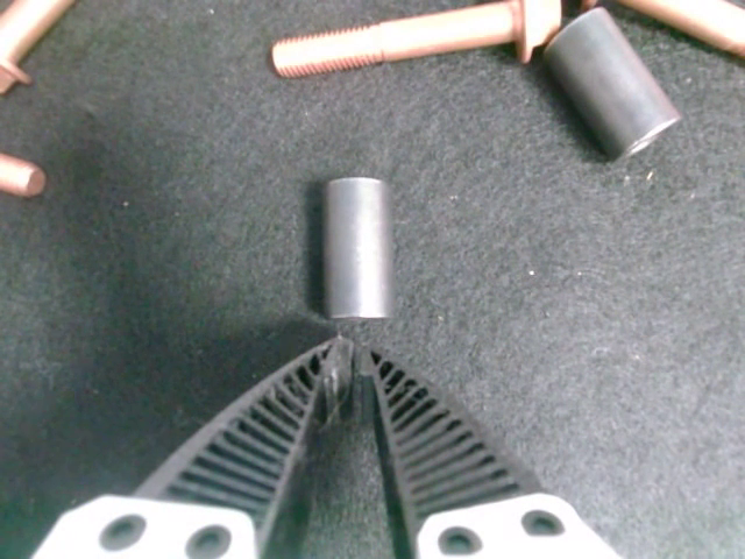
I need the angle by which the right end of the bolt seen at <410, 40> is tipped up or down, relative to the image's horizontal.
7 deg up.
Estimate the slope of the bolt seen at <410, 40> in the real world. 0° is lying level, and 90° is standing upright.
3 deg.
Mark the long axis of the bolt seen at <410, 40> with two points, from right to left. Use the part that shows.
<559, 20> and <271, 58>
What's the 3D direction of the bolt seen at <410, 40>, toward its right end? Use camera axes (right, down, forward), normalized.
[0.99, -0.08, -0.09]
